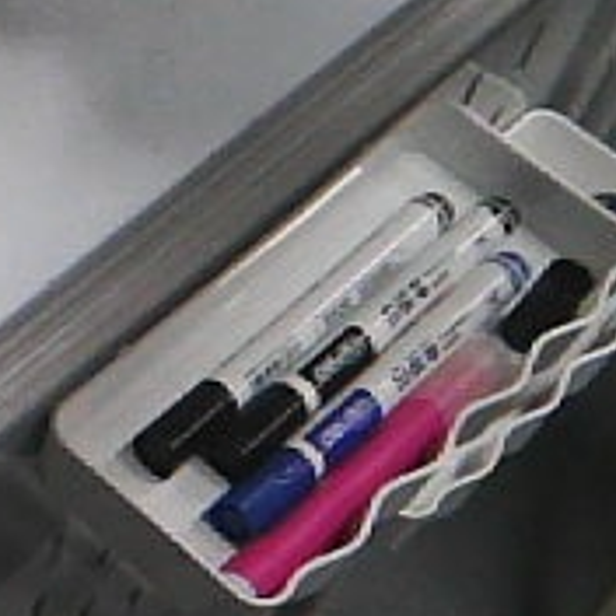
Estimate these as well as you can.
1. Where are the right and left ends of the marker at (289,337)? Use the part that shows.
(448,200) and (141,464)
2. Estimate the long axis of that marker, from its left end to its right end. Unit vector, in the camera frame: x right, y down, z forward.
x=0.57, y=-0.51, z=0.64
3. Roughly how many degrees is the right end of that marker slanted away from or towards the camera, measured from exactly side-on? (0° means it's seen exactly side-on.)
39 degrees away from the camera
